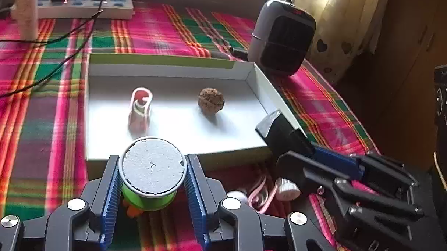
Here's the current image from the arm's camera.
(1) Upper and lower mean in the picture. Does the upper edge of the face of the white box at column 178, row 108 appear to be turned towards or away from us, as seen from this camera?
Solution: Away from us
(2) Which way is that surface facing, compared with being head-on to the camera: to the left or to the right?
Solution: To the right
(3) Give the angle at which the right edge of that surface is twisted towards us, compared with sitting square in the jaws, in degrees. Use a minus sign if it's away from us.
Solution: -9
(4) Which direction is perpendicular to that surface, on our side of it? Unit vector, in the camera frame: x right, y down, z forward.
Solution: x=0.39, y=-0.63, z=-0.67
